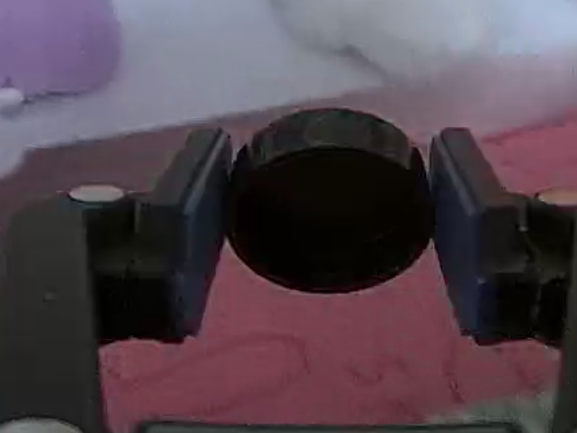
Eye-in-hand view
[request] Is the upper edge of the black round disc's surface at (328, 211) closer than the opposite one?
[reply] Yes
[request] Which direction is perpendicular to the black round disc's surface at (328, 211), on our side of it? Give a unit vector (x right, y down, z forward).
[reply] x=-0.03, y=0.47, z=-0.88
